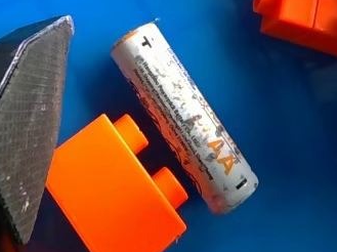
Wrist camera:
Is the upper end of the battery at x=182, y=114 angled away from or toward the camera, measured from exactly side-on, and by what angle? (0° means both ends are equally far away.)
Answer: toward the camera by 4 degrees
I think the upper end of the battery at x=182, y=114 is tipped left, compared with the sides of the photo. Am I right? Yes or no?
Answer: yes
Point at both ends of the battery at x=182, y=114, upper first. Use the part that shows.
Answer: x=131, y=31 and x=238, y=204
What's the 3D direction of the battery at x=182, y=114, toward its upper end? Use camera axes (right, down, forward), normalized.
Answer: (-0.53, -0.84, -0.07)
